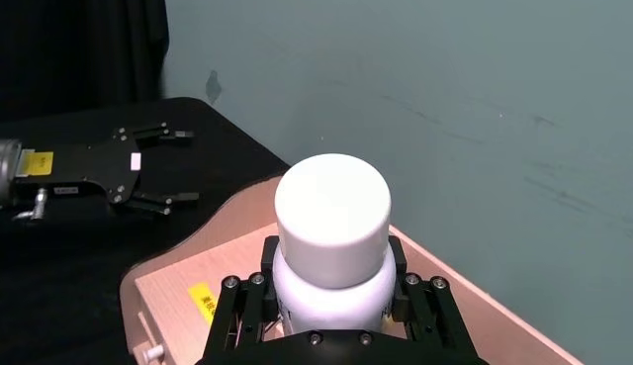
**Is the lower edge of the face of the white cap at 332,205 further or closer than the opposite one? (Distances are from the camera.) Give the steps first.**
Normal (right, down, forward): (-0.04, -0.66, -0.75)
Result: Closer

